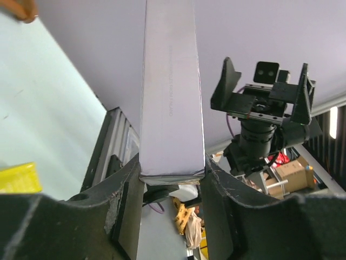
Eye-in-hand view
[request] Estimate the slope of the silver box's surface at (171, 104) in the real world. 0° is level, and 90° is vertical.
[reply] 75°
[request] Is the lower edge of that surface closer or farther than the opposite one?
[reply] closer
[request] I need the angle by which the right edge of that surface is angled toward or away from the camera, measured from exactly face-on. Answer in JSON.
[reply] {"direction": "toward", "degrees": 2}
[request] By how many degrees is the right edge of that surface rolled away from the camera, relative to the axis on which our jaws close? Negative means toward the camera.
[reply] -1
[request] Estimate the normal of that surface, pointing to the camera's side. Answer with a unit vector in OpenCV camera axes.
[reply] x=-0.03, y=-0.34, z=-0.94
